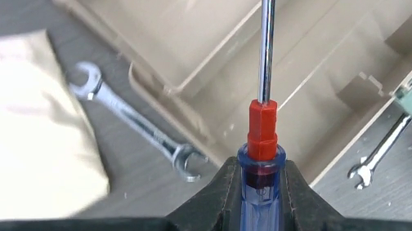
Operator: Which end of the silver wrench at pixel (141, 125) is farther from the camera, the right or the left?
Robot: left
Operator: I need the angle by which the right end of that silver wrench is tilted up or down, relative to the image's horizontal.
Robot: 39° down
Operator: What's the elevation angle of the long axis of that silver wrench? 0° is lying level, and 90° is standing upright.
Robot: 0°
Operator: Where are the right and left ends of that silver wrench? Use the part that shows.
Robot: (203, 174) and (71, 69)
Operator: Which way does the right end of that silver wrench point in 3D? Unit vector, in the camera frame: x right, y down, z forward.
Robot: x=0.77, y=0.60, z=-0.24
